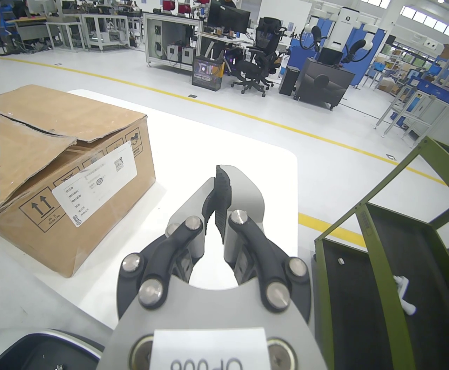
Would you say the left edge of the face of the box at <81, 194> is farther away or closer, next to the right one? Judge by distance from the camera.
closer
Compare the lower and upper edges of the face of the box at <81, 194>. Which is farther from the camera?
lower
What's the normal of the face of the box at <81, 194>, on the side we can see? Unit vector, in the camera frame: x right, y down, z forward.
x=0.95, y=0.31, z=-0.10
